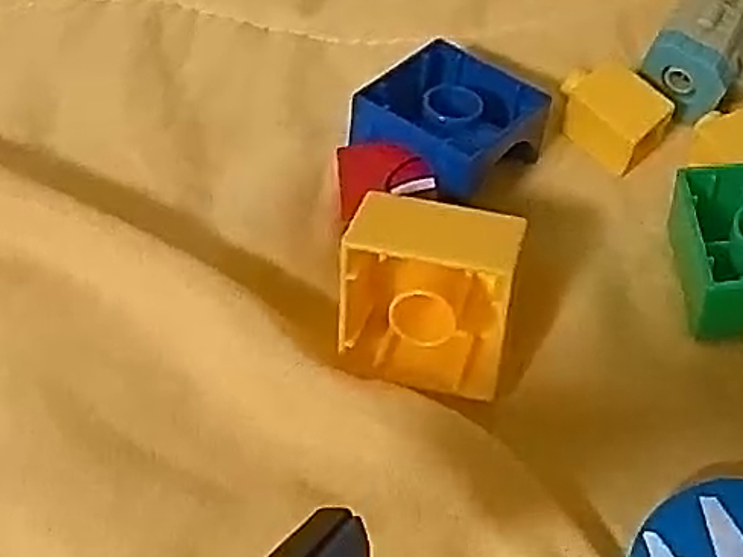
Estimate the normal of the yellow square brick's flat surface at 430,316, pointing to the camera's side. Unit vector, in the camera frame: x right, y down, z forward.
(-0.26, 0.51, -0.82)
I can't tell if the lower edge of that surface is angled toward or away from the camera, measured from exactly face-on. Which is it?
away from the camera
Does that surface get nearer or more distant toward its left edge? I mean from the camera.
more distant
